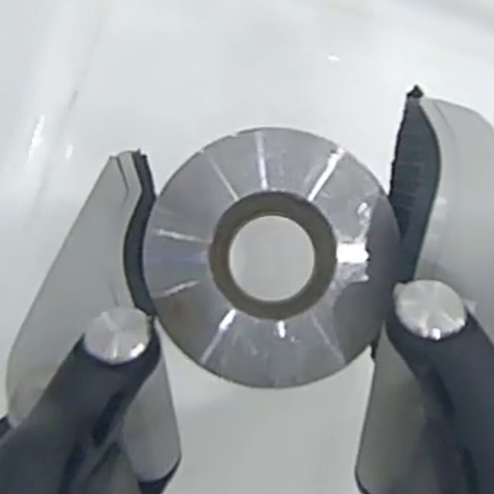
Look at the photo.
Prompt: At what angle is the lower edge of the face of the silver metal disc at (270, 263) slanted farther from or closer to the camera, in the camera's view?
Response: closer to the camera by 2 degrees

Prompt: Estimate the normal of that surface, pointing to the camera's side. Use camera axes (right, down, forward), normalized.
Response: (-0.02, -0.05, -1.00)

